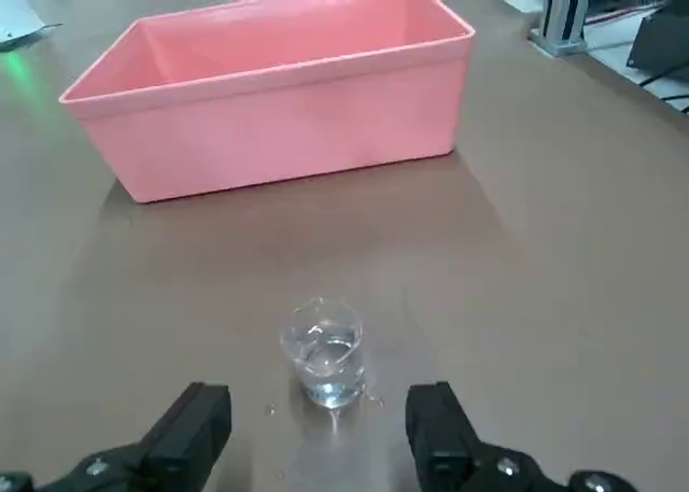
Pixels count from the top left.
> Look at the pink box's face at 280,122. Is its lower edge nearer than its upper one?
no
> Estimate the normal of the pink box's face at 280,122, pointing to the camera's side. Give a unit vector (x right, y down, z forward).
(0.12, 0.72, -0.68)
